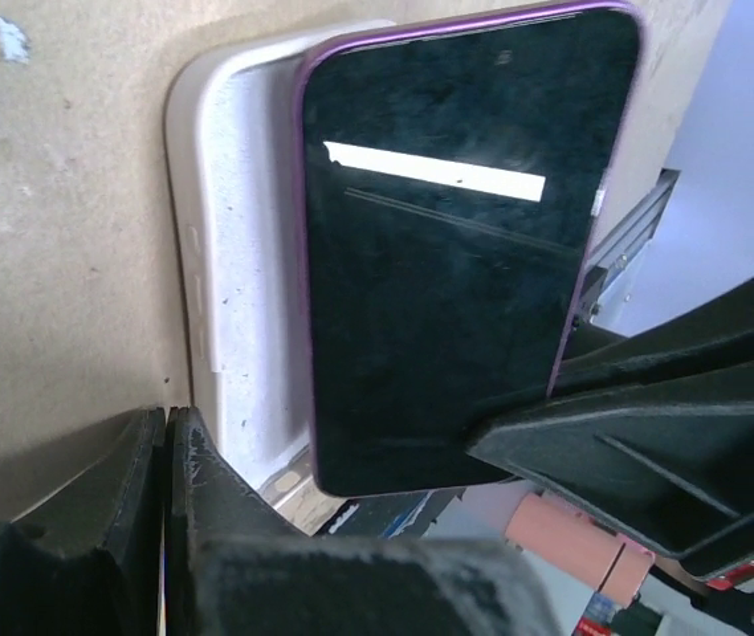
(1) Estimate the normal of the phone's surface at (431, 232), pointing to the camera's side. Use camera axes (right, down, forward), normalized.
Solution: [0.26, 0.56, -0.78]
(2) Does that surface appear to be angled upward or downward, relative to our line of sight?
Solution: down
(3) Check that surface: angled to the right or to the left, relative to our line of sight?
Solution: right
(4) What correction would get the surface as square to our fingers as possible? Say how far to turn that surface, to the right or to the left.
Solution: turn it 1° left
